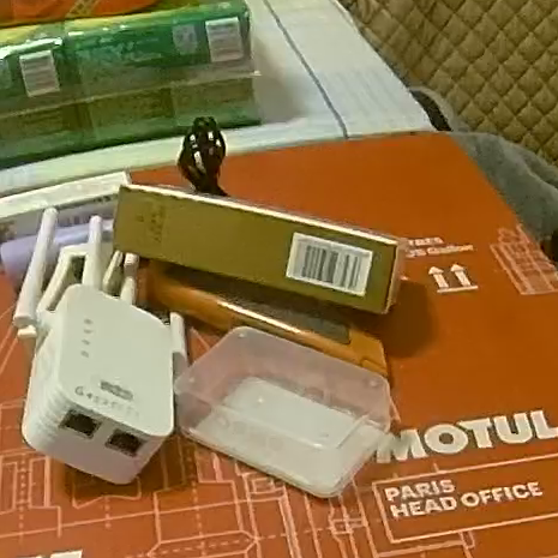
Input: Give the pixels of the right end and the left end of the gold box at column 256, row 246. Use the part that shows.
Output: column 397, row 288 and column 113, row 210
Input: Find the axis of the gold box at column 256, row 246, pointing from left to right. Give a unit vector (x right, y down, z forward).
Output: x=0.94, y=0.26, z=-0.21
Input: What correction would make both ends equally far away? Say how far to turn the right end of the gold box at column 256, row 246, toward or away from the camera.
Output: turn it away from the camera by 15°
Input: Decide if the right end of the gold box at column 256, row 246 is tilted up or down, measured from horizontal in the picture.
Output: down
